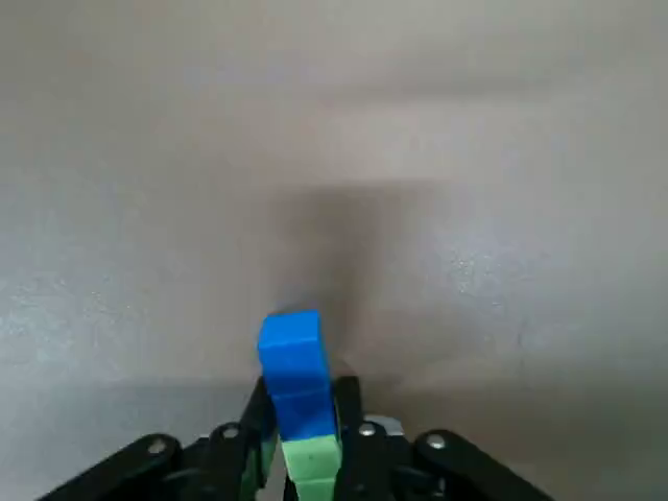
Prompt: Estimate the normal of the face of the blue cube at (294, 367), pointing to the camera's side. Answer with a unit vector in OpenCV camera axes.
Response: x=0.07, y=0.27, z=-0.96

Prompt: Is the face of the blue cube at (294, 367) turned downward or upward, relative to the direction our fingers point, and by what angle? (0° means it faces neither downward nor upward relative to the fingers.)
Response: 9 deg down.

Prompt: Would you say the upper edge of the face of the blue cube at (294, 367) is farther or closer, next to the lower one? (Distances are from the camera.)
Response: Closer.

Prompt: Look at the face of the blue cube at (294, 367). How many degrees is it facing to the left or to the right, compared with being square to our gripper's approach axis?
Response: 5 deg right.

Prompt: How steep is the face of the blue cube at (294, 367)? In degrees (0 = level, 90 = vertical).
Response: 3 deg.

